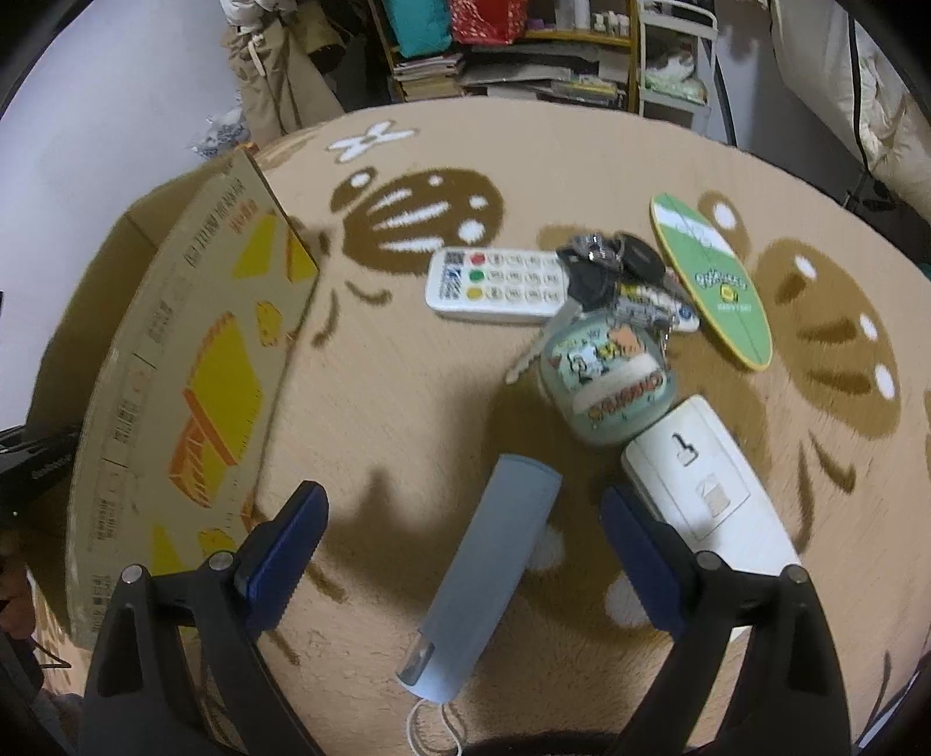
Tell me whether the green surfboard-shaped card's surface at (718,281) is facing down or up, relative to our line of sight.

up

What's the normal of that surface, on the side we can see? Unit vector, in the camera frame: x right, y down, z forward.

[-0.11, -0.47, -0.87]

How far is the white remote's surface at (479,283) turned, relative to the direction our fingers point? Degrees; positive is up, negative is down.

37

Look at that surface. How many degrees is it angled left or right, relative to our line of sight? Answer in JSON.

{"direction": "left", "degrees": 2}

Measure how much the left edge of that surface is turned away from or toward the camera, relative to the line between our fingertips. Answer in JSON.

{"direction": "away", "degrees": 4}

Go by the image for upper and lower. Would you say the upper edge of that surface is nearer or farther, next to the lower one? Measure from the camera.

farther

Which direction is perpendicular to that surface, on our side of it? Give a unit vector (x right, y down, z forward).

[-0.06, -0.39, -0.92]

